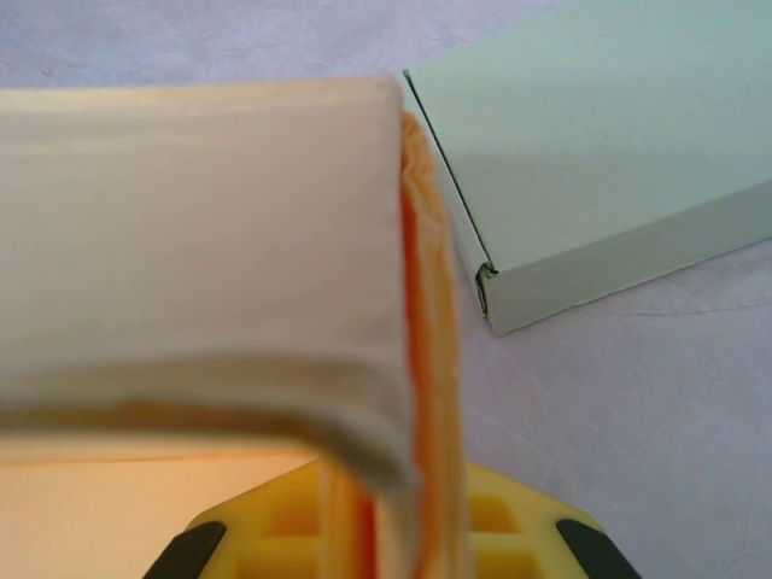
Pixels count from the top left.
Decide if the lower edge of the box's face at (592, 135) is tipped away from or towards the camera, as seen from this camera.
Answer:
Towards the camera.
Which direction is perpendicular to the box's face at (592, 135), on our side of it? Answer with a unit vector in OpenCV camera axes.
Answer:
(-0.25, -0.41, -0.88)
